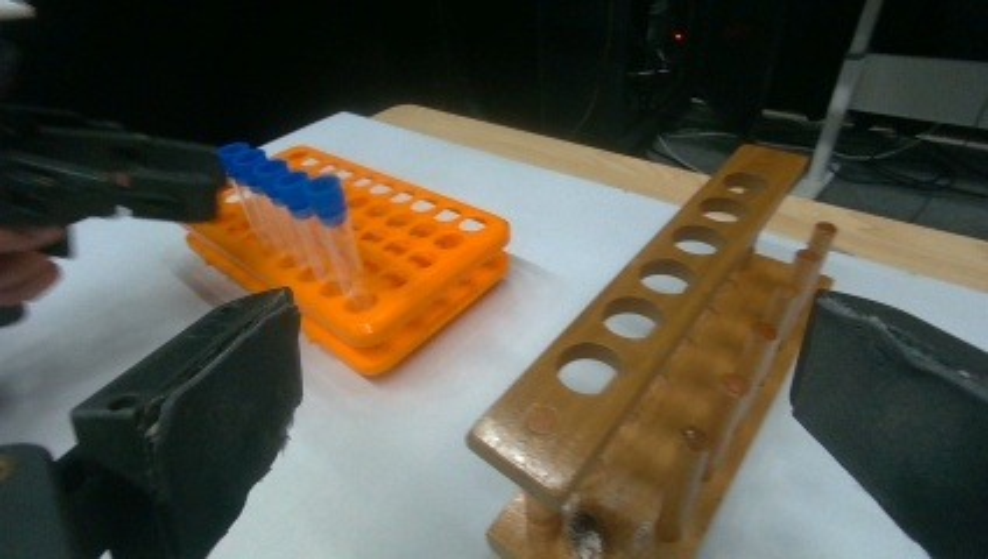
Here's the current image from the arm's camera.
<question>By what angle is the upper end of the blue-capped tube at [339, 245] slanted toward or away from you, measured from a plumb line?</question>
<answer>Toward me by 8°</answer>
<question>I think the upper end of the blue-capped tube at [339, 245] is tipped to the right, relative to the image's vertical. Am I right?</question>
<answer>No</answer>
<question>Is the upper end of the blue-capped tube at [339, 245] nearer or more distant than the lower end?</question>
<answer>Nearer</answer>
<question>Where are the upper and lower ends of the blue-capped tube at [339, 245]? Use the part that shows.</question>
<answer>[320, 178] and [357, 310]</answer>
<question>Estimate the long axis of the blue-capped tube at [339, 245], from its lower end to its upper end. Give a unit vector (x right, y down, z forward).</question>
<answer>x=0.00, y=-0.71, z=-0.70</answer>
